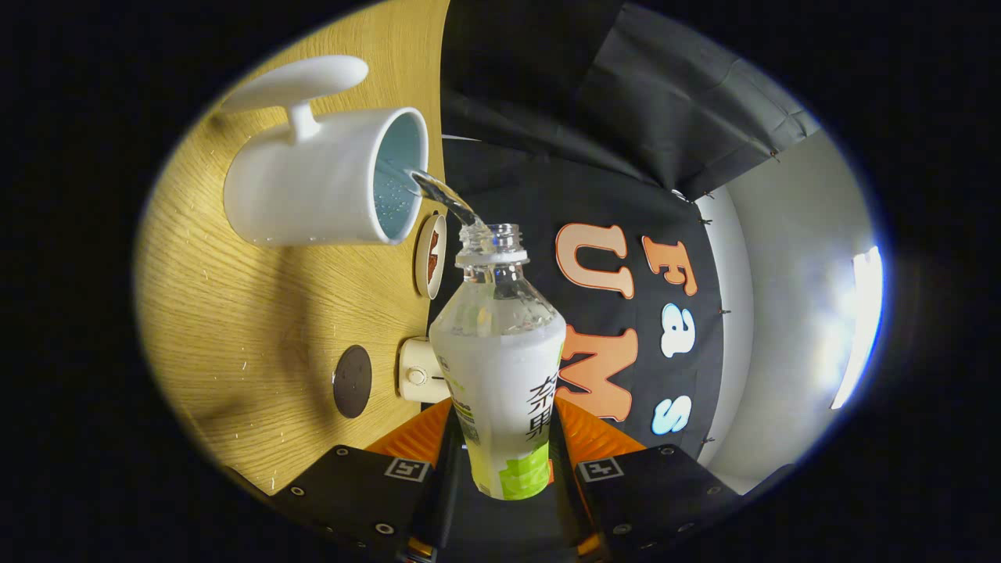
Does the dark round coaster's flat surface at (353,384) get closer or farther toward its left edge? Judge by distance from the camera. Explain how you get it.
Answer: Normal (right, down, forward): (1.00, 0.07, 0.04)
Result: Closer
